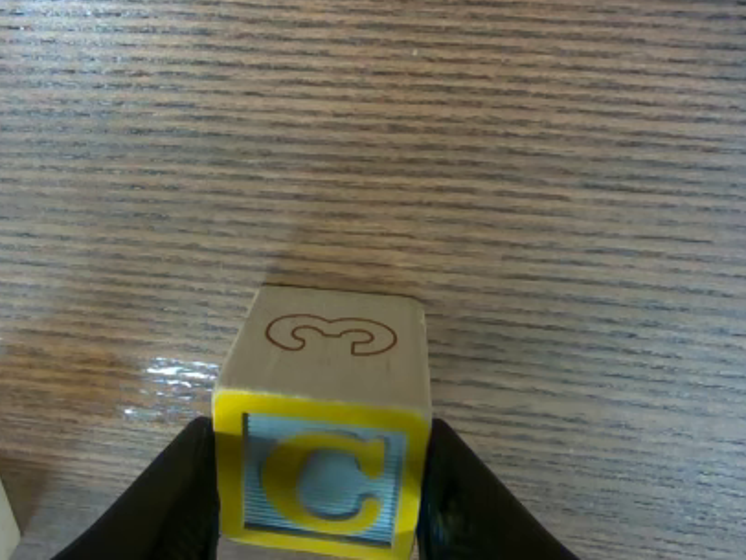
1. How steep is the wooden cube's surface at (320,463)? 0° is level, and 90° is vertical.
2 deg
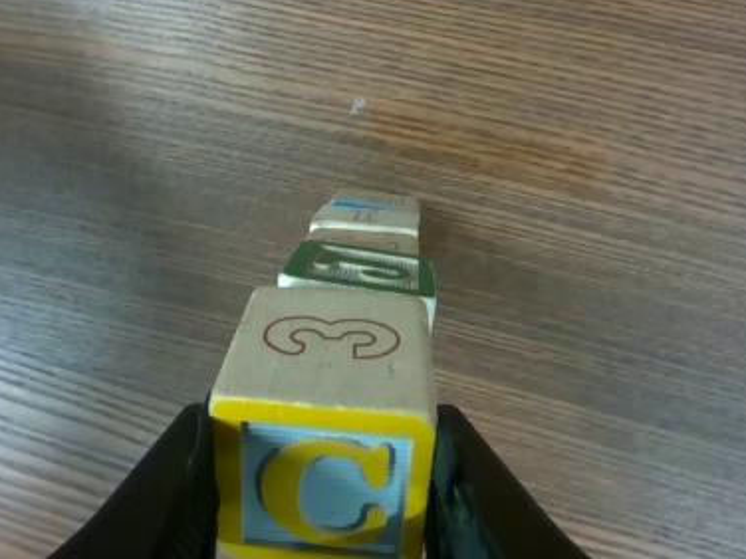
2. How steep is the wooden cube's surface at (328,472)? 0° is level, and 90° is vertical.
4 deg
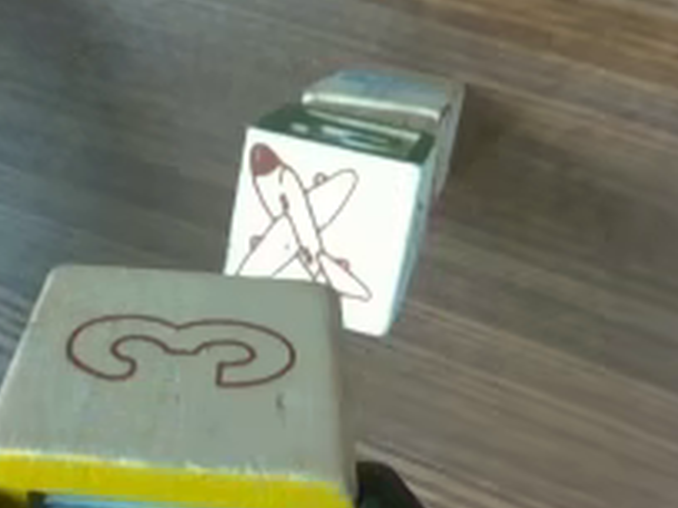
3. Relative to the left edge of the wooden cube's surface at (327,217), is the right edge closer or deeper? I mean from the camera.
Closer
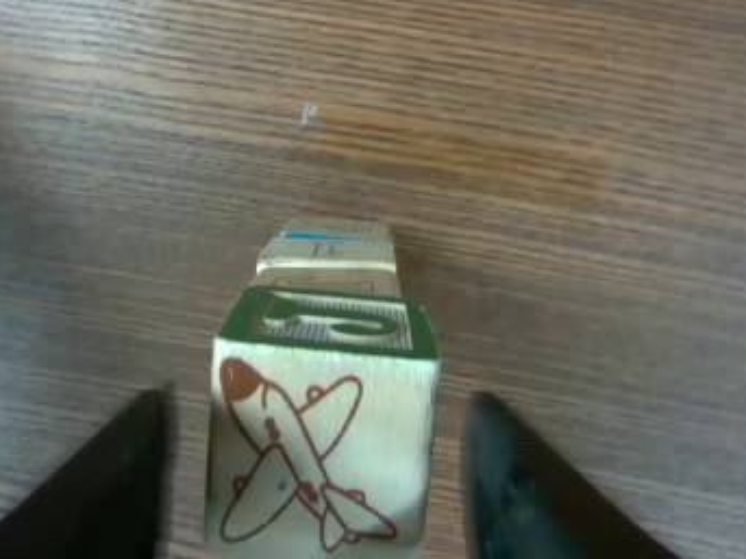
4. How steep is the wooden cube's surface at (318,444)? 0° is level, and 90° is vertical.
4 deg
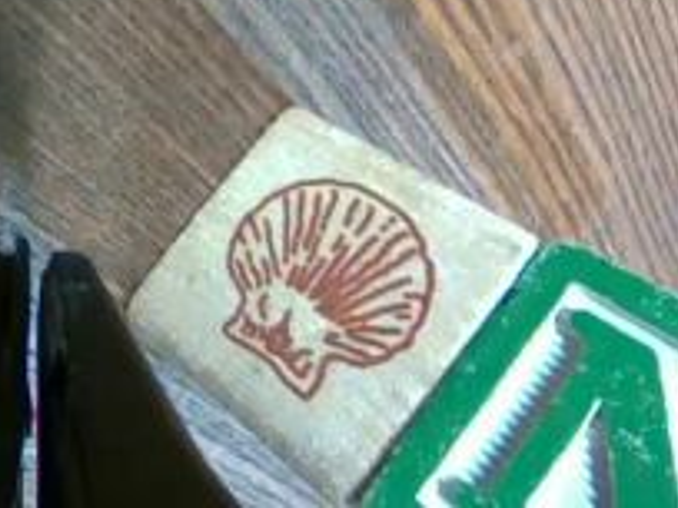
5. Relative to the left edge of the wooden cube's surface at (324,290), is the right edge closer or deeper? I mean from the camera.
Closer
